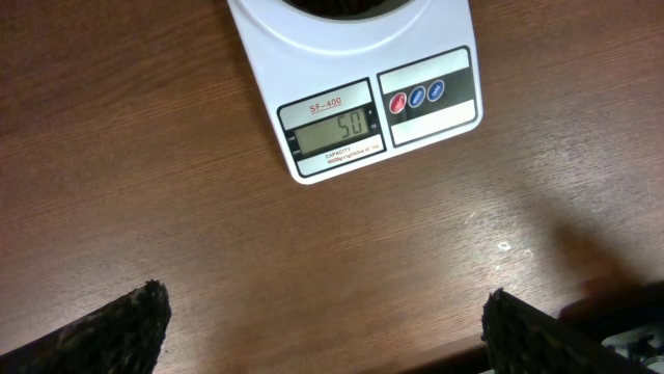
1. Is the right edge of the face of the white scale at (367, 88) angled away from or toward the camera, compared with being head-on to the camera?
Away from the camera.
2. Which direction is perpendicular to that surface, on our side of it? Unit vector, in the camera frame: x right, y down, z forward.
(0.13, 0.36, -0.93)
